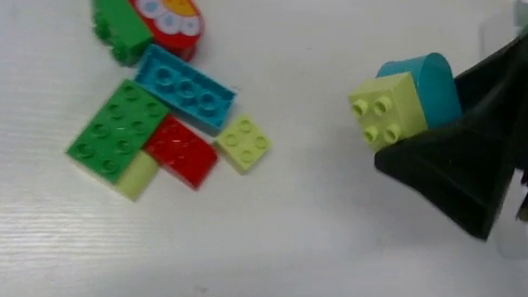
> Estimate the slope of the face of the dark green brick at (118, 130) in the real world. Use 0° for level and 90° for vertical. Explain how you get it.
Normal (right, down, forward): x=0.32, y=-0.21, z=-0.93
Up: x=0.31, y=-0.24, z=-0.92
Result: 2 degrees.
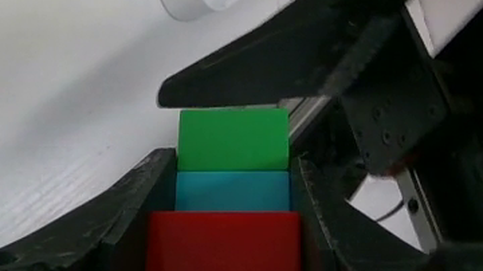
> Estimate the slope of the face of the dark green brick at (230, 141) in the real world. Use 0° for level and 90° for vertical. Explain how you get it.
Normal (right, down, forward): x=0.01, y=-0.34, z=-0.94
Up: x=0.72, y=-0.05, z=-0.69
Result: 48 degrees.
